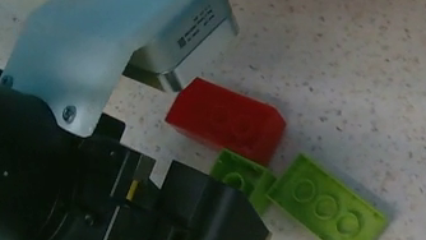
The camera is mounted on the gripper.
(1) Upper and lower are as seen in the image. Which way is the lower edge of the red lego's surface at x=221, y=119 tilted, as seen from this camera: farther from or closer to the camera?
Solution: Closer.
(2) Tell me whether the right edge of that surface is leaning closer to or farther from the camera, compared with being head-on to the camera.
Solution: Closer.
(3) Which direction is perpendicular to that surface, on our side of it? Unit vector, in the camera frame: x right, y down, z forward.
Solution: x=-0.46, y=-0.38, z=-0.80
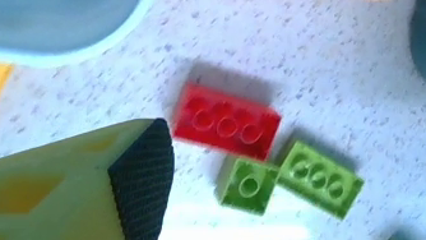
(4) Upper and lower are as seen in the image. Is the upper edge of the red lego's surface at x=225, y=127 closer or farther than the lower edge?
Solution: Closer.
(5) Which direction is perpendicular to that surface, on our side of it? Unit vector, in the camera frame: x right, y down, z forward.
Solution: x=0.15, y=0.34, z=-0.93
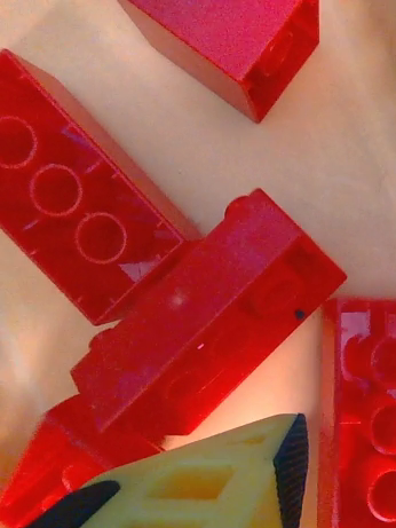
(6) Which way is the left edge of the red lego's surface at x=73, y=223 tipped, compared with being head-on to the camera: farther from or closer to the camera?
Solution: Farther.
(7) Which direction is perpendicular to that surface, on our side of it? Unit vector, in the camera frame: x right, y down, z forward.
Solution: x=-0.30, y=0.03, z=-0.95
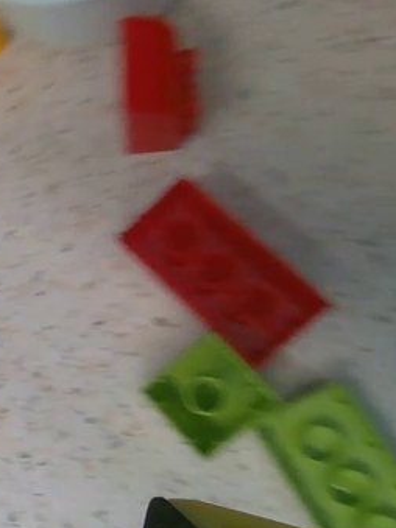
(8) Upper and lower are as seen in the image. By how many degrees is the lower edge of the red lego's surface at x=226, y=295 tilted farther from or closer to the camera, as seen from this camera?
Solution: 2 degrees closer.
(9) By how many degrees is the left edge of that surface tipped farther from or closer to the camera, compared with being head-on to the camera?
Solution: 2 degrees closer.
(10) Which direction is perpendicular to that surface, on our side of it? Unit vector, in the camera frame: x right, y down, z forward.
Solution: x=0.00, y=-0.08, z=-1.00
